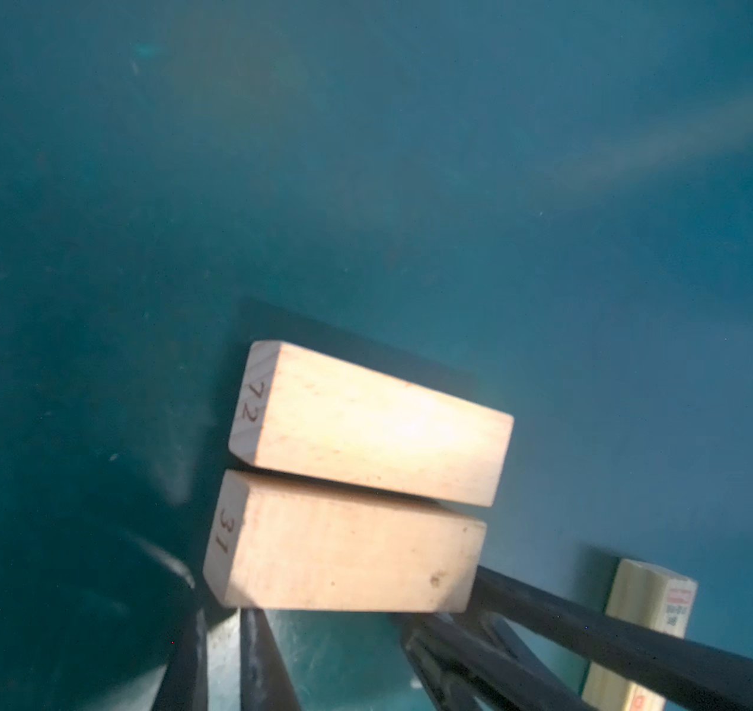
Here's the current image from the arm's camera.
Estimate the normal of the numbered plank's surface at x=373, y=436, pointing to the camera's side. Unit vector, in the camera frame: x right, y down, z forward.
x=0.65, y=0.05, z=-0.75
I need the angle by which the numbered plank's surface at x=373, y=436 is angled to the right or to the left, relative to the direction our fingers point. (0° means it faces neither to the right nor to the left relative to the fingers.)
Right by 20°.
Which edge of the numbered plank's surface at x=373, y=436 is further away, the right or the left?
Right.
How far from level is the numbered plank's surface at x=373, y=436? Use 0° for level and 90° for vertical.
1°.
